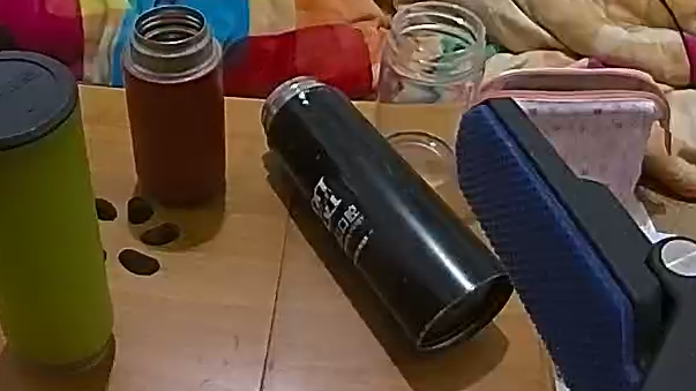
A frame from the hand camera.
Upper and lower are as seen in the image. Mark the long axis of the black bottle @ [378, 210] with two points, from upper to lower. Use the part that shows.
[282, 84] and [473, 334]

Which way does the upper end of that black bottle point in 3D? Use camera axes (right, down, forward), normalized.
(-0.49, -0.66, 0.57)

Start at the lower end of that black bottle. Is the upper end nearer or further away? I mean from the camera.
Further away

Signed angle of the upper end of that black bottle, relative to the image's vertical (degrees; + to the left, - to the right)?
37

